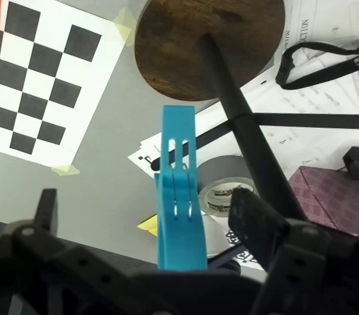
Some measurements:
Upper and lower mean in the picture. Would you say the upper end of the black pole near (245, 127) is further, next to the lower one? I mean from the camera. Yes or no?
Yes.
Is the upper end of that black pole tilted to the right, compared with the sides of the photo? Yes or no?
No.
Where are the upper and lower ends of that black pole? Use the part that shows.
(201, 36) and (291, 223)
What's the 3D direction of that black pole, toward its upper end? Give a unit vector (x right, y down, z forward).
[-0.14, -0.67, 0.73]
